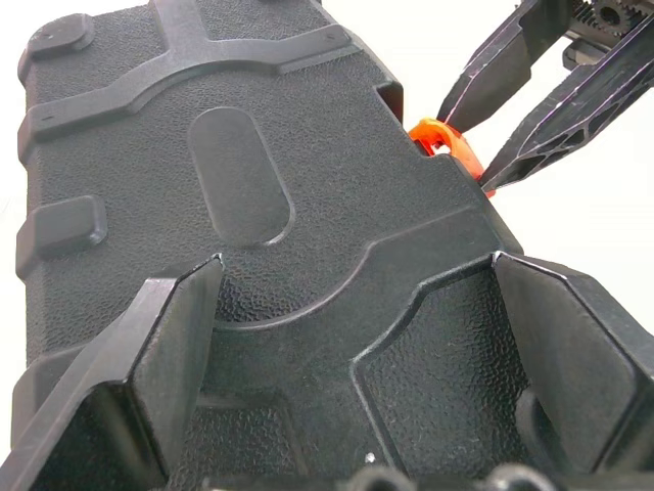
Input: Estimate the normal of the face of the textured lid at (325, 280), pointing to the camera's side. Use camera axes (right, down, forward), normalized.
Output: (-0.05, -0.52, -0.85)
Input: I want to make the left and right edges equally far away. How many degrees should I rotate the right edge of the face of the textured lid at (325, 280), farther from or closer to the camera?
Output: turn it farther from the camera by 3 degrees
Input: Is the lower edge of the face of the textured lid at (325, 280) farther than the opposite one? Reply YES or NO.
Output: NO
